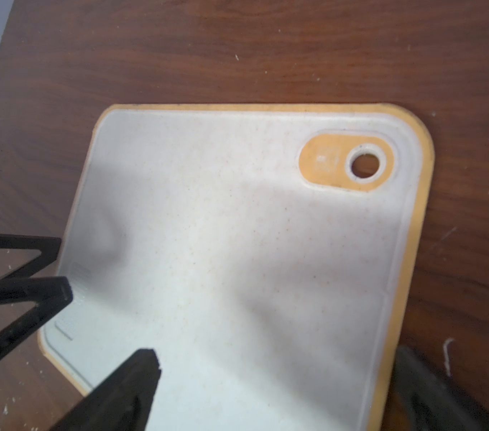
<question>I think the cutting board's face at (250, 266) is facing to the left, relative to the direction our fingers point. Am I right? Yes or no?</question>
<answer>yes</answer>
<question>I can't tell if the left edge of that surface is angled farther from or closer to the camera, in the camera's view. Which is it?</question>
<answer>farther</answer>
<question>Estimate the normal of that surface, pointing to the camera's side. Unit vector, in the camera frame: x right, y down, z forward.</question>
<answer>x=-0.51, y=-0.18, z=-0.84</answer>
